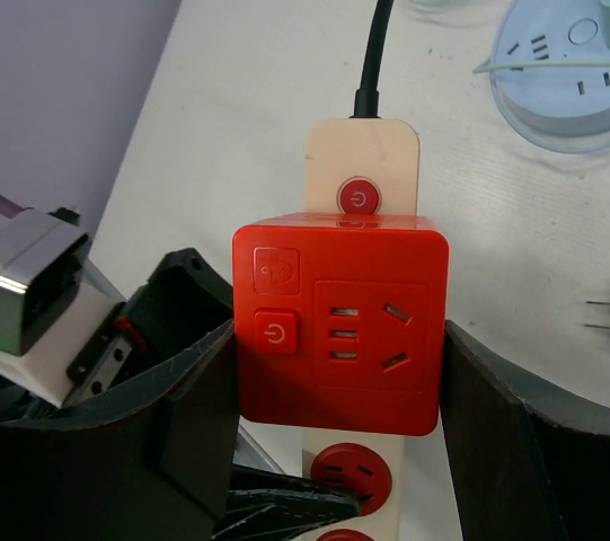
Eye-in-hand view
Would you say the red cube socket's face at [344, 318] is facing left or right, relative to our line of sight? left
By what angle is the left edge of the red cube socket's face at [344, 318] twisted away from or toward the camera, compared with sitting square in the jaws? 7 degrees away from the camera
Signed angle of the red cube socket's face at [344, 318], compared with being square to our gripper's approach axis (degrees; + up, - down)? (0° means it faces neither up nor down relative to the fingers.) 37
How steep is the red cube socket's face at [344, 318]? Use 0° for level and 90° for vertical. 32 degrees
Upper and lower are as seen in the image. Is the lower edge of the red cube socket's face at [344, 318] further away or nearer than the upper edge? further away
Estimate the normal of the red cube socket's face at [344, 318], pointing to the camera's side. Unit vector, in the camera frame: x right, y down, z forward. x=-0.22, y=0.21, z=-0.95
